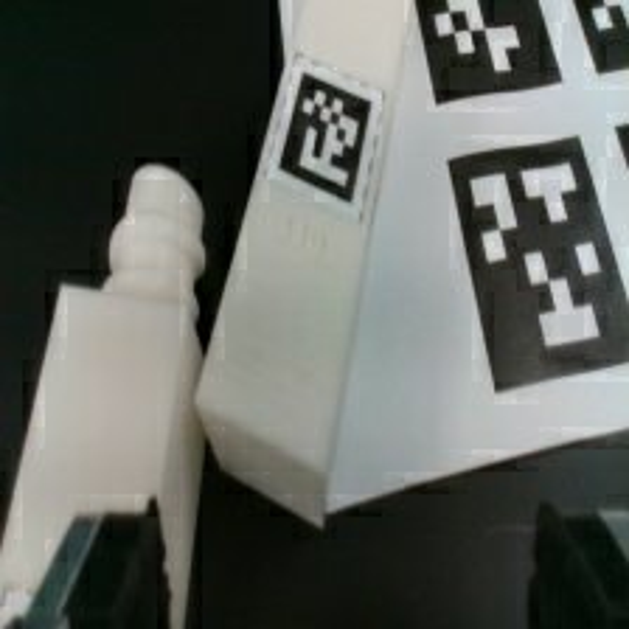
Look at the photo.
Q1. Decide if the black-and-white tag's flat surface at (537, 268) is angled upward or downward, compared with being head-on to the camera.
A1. up

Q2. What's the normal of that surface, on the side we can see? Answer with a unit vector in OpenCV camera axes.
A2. x=0.00, y=-0.46, z=-0.89

